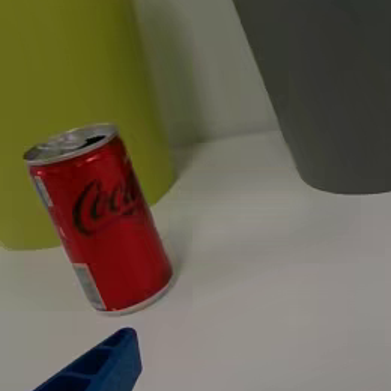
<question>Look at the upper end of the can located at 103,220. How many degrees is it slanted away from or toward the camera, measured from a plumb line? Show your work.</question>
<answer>Ends: upper 68,131; lower 138,308
Axis, lower to upper (right, down, forward): (-0.28, -0.89, -0.36)
Up: (-0.30, -0.88, -0.37)
Result: 1 deg away.</answer>
